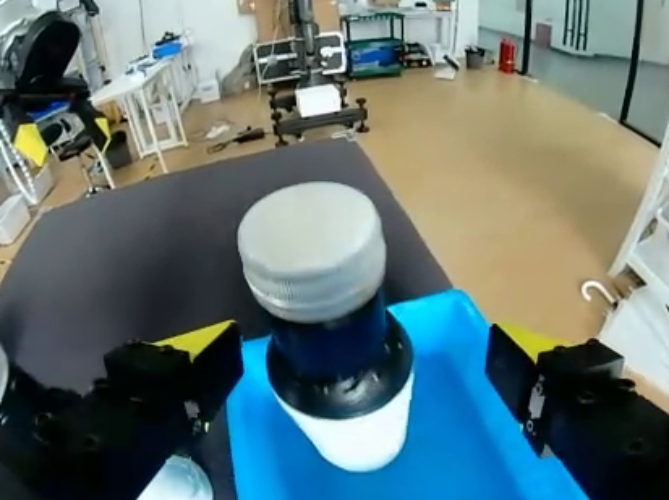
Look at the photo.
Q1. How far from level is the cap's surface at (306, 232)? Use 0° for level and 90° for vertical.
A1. 7°

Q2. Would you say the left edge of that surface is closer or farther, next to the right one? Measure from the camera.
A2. farther

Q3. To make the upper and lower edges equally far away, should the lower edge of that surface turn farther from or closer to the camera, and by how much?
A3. turn it 44° farther from the camera

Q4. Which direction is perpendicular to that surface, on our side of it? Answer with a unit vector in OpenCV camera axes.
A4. x=-0.07, y=-0.65, z=-0.76

